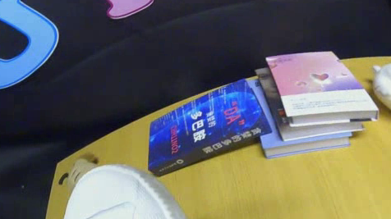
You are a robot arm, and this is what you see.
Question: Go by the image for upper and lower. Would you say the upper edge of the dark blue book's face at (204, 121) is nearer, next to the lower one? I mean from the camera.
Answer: Nope

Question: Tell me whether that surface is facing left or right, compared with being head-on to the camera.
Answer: Left

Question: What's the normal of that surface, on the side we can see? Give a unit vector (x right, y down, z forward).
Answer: x=-0.54, y=-0.65, z=-0.54

